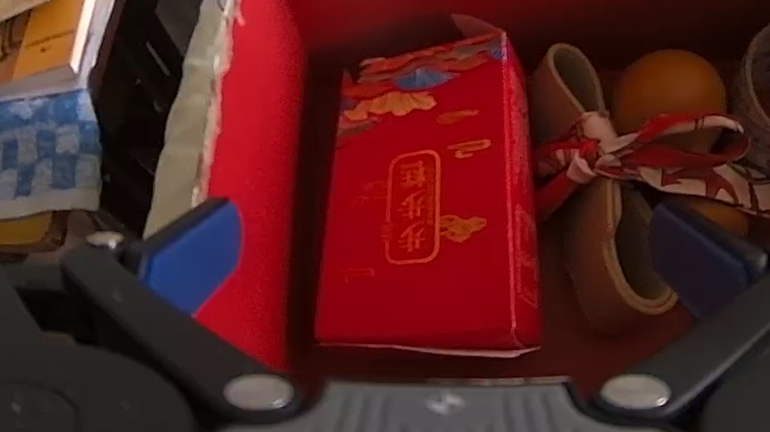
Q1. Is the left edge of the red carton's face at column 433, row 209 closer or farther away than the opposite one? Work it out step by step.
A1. Normal (right, down, forward): [-0.45, -0.35, -0.82]
Result: Farther away.

